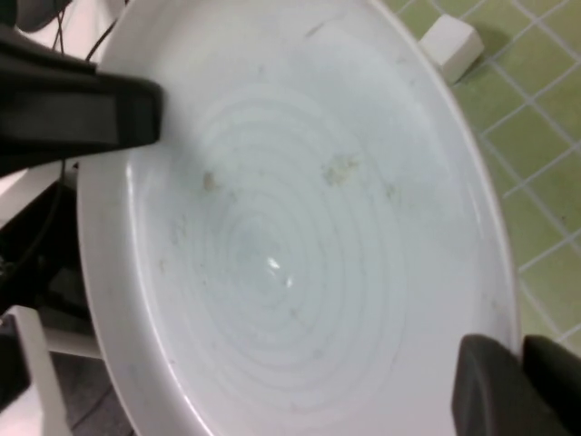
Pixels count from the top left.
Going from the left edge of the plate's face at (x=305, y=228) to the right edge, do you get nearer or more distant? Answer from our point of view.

nearer

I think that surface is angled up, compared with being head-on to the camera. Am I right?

nope

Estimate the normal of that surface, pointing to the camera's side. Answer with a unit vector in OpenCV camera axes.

x=-0.69, y=0.11, z=-0.71

